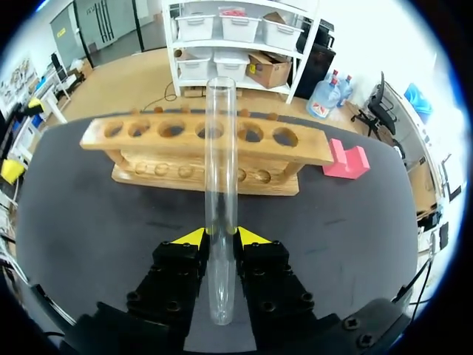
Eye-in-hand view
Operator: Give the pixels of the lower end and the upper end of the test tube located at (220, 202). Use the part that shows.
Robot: (223, 325) and (221, 77)
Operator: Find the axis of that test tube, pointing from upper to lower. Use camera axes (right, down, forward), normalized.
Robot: [0.01, 1.00, -0.03]
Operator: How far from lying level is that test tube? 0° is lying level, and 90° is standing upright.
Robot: 23°
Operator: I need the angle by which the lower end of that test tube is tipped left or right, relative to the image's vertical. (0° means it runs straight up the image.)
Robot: 0°
